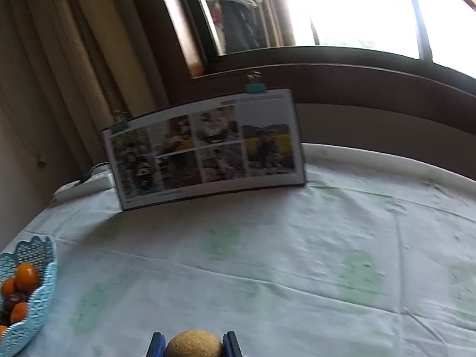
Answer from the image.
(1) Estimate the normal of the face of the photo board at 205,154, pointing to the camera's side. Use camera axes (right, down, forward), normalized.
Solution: (-0.07, 0.13, -0.99)
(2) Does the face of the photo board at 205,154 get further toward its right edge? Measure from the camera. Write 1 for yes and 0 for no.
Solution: 0
